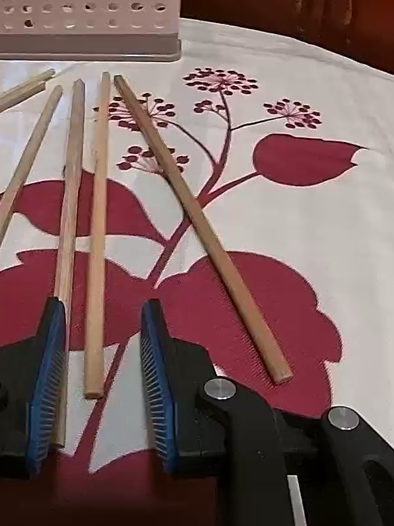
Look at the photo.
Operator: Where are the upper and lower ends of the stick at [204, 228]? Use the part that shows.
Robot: [116, 77] and [282, 383]
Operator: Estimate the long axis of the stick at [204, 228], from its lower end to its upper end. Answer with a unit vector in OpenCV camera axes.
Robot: x=-0.35, y=-0.72, z=0.59
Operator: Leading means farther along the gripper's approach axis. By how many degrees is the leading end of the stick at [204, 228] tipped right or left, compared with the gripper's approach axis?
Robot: 13 degrees left
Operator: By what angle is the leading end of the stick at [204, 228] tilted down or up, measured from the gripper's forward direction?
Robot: 26 degrees up
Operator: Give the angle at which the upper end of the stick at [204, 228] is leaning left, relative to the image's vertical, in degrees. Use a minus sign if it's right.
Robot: 28
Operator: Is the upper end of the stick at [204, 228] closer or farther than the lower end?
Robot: farther
